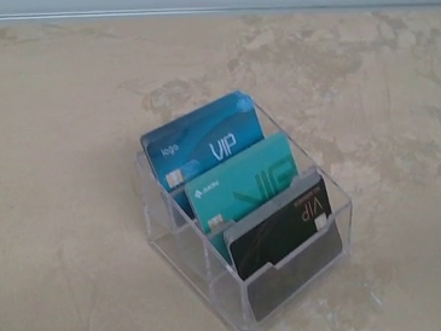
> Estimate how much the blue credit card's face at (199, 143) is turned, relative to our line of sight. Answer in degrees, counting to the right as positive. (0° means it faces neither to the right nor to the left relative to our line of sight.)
35
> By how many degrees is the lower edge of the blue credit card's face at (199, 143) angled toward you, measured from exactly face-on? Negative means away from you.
6
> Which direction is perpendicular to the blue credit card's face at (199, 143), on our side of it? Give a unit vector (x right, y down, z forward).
(0.60, -0.05, -0.80)
